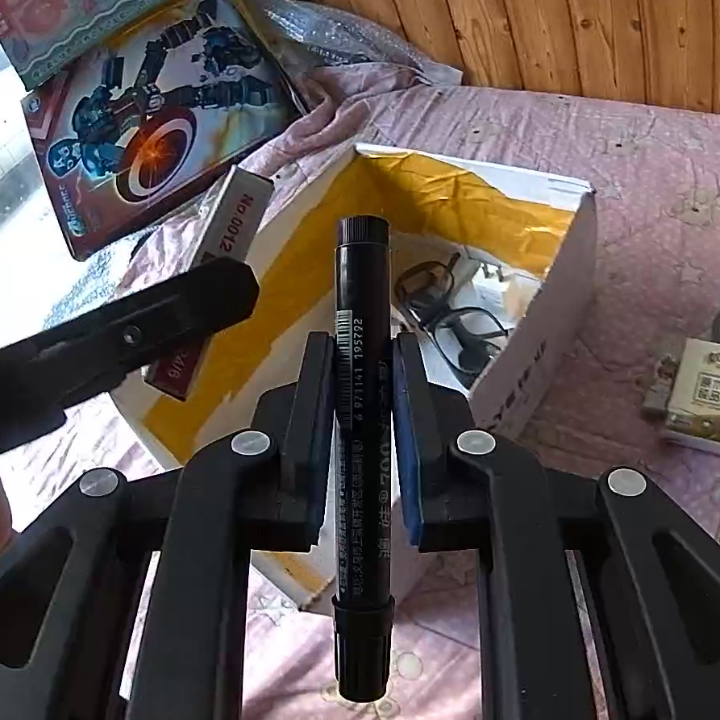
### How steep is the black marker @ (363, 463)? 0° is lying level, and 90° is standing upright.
30 degrees.

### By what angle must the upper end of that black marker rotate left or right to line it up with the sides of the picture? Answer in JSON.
{"turn": "none", "degrees": 0}

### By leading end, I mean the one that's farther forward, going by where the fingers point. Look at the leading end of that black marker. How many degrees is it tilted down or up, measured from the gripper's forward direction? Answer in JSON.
{"direction": "up", "degrees": 58}

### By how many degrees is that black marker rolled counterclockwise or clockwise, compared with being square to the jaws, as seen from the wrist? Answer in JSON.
{"direction": "counterclockwise", "degrees": 1}

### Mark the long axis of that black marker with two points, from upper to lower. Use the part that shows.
(361, 215) and (364, 703)

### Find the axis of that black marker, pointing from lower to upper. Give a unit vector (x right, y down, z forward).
[-0.01, -1.00, 0.02]

